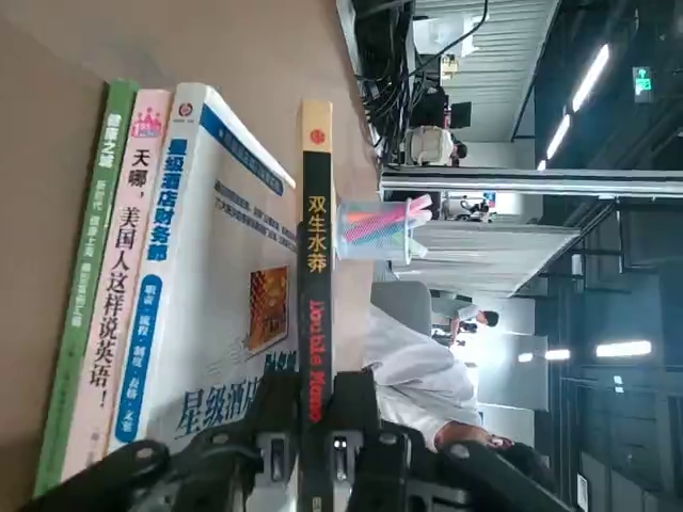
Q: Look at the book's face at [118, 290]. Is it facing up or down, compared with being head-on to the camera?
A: up
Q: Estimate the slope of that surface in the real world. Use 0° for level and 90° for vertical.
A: 87°
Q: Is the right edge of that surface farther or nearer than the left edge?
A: nearer
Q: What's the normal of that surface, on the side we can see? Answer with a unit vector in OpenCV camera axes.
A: (-0.19, -0.19, -0.96)
